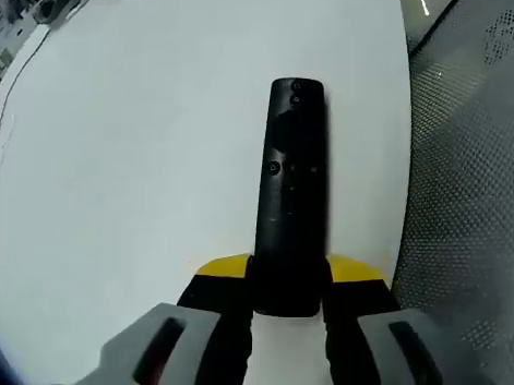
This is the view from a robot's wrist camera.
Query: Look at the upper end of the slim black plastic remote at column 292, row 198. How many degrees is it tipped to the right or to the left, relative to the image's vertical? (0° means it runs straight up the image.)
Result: 3° right
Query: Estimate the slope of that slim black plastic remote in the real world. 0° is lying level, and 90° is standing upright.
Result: 1°
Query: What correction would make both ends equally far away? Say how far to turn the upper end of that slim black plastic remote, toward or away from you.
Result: Turn it 12° toward me
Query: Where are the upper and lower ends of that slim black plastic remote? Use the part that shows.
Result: column 298, row 78 and column 285, row 317
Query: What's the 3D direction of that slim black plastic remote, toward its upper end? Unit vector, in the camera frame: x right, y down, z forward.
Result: x=0.10, y=-0.98, z=0.17
